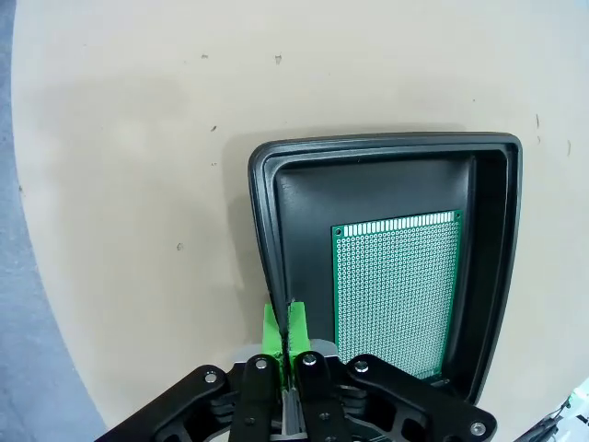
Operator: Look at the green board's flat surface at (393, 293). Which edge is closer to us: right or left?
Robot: Left.
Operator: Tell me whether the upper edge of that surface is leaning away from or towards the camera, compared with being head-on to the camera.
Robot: Towards.
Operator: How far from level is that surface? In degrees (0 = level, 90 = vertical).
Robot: 1°.
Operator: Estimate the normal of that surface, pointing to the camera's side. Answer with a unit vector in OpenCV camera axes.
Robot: (0.25, 0.23, -0.94)
